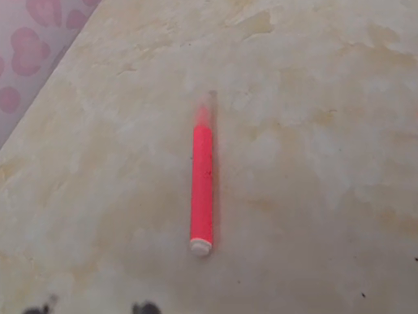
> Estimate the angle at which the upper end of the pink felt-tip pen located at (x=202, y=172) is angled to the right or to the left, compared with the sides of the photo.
Right by 1°.
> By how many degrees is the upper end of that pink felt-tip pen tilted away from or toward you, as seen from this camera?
Away by 38°.
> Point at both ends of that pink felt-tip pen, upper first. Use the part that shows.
(x=204, y=92) and (x=201, y=256)
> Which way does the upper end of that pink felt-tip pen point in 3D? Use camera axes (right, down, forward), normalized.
[0.02, -0.78, 0.62]
